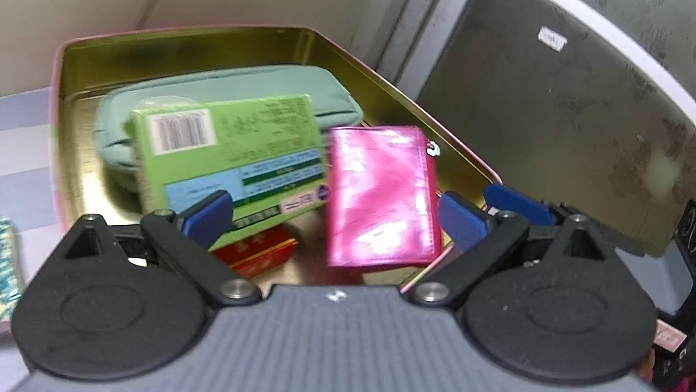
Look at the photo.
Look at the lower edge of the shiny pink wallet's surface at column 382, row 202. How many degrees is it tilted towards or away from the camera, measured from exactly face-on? Towards the camera by 21°.
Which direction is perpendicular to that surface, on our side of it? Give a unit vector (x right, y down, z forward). x=0.00, y=-0.37, z=-0.93
